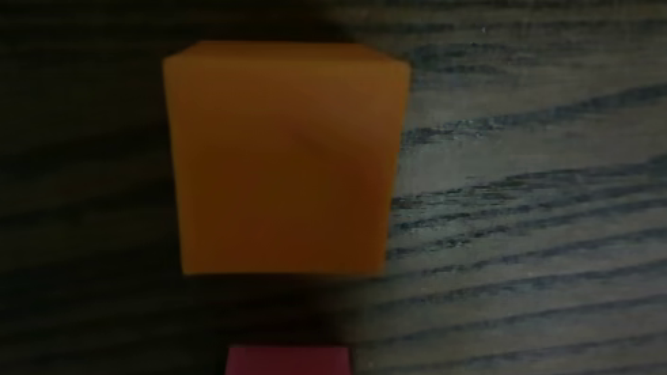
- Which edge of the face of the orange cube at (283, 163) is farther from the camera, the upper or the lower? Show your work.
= Normal (right, down, forward): [0.17, 0.36, -0.92]
Result: the lower edge
